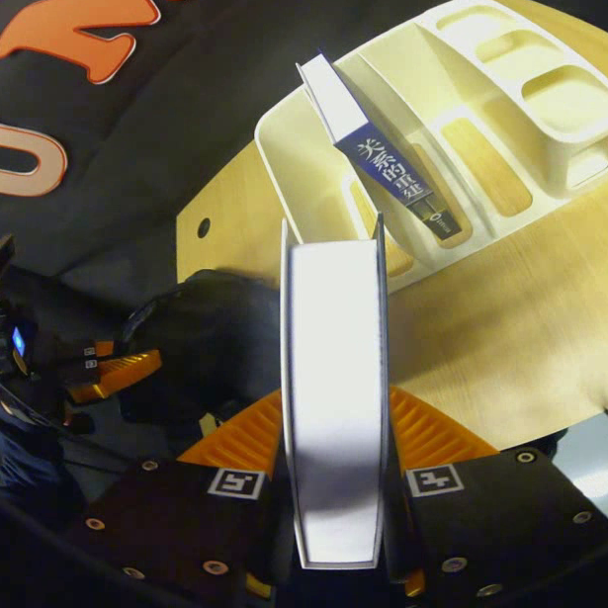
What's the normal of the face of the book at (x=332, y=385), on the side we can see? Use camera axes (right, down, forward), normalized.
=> (-0.19, -0.14, -0.97)
